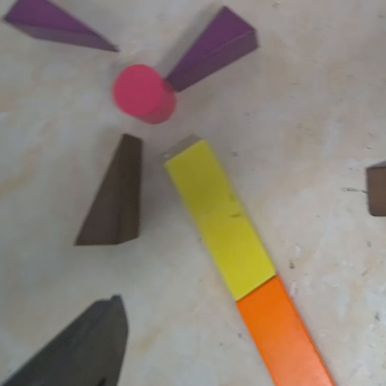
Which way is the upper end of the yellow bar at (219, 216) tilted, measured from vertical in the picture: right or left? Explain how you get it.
Ends: upper (184, 148); lower (256, 288)
Result: left

